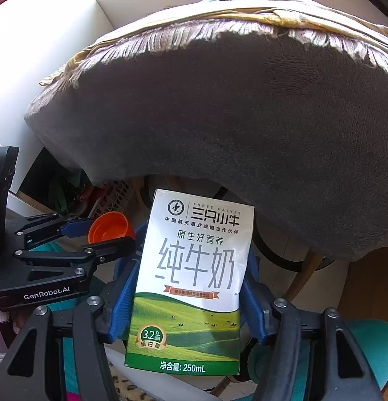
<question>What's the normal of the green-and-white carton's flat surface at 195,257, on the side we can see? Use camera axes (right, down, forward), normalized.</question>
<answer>(0.01, -0.43, -0.90)</answer>
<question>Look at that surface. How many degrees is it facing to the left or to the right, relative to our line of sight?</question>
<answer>1 degree right</answer>
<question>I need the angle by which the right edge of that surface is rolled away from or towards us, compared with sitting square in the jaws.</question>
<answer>2 degrees towards</answer>
